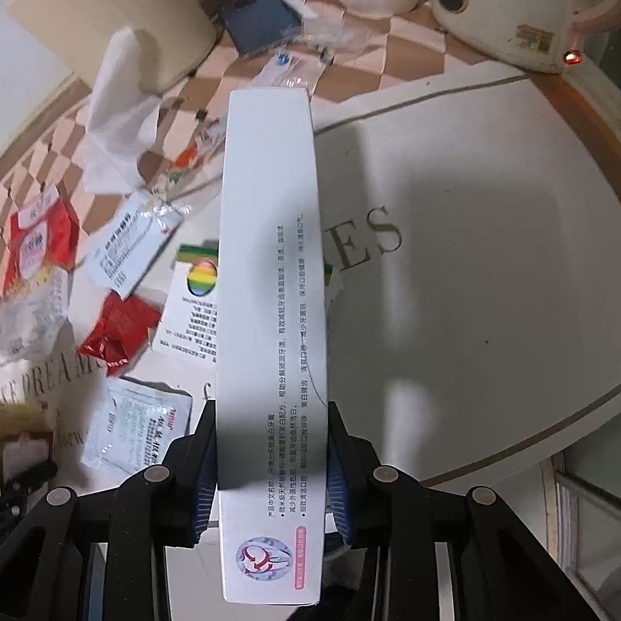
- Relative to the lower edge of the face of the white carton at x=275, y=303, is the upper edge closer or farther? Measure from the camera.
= farther
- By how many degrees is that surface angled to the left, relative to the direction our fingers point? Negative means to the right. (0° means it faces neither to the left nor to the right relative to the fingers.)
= 4
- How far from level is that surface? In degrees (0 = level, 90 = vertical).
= 17 deg
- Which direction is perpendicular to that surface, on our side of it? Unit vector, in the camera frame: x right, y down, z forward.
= (0.06, -0.21, -0.98)
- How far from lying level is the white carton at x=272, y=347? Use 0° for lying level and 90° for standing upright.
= 1 deg
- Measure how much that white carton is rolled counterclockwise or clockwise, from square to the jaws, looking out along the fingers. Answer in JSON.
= {"direction": "none", "degrees": 0}
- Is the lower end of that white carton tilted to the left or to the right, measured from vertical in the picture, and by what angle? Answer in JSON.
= {"direction": "none", "degrees": 0}
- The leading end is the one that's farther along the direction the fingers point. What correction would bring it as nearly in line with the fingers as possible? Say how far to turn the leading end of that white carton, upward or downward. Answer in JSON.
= {"turn": "down", "degrees": 65}
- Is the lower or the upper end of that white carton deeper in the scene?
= upper
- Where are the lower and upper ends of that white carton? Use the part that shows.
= x=270, y=605 and x=273, y=88
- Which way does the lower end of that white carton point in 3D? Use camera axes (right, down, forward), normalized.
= (0.02, 0.98, -0.22)
